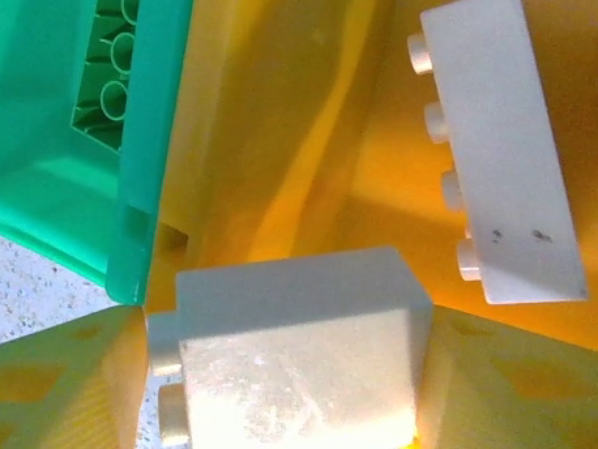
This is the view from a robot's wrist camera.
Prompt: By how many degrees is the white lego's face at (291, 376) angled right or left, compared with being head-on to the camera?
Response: Right by 7 deg.

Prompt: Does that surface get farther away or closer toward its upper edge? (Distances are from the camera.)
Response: Closer.

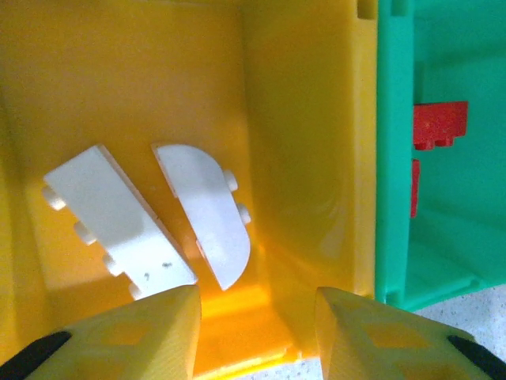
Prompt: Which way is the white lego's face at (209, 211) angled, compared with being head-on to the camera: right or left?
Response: Right.

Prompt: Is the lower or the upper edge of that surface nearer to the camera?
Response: The upper edge.

